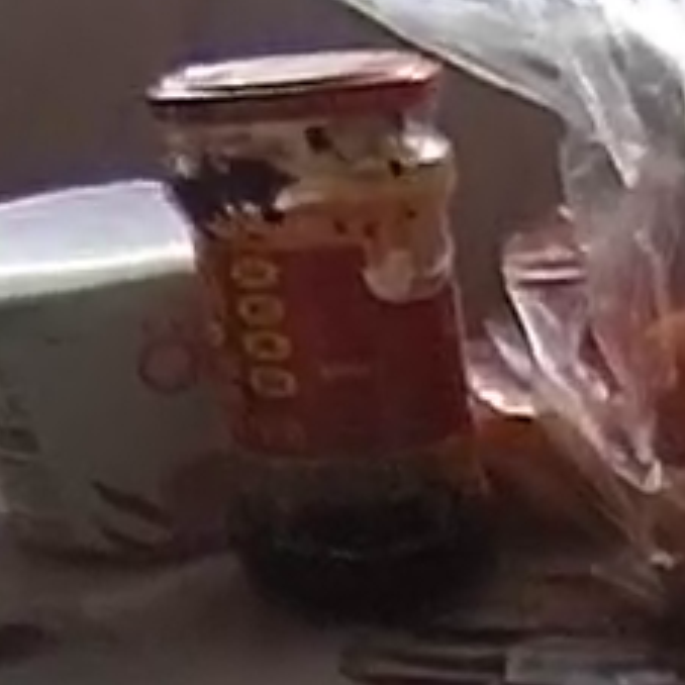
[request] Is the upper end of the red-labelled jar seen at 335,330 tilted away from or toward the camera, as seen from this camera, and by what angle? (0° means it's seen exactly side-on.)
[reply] toward the camera by 14 degrees
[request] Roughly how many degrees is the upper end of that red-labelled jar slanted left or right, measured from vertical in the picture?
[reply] left by 10 degrees
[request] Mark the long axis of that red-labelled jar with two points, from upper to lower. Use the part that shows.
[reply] 281,54 and 380,612
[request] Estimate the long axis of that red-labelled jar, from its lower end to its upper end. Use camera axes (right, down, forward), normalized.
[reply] (-0.12, -0.96, -0.24)
